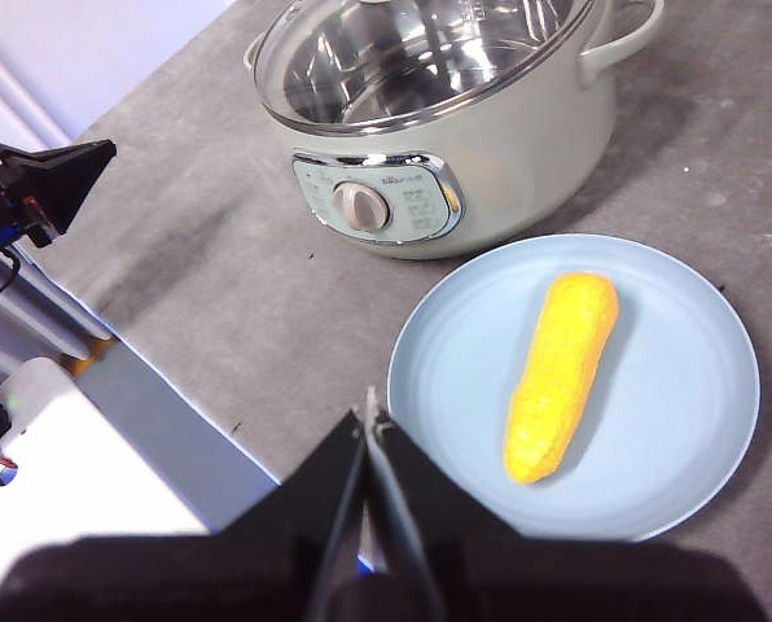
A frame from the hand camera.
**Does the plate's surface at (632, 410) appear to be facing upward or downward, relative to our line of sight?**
Up.

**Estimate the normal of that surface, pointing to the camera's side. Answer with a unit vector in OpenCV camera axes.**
x=-0.31, y=-0.55, z=-0.78

